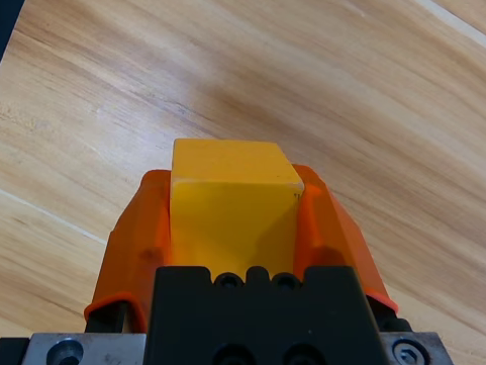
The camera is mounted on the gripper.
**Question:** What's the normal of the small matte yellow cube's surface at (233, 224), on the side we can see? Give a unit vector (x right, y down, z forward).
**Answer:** [0.11, 0.41, -0.91]

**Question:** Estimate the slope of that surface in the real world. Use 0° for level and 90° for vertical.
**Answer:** 5°

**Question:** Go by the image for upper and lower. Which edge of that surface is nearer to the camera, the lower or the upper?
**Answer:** the upper edge

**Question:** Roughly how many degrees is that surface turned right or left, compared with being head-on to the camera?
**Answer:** right by 6°

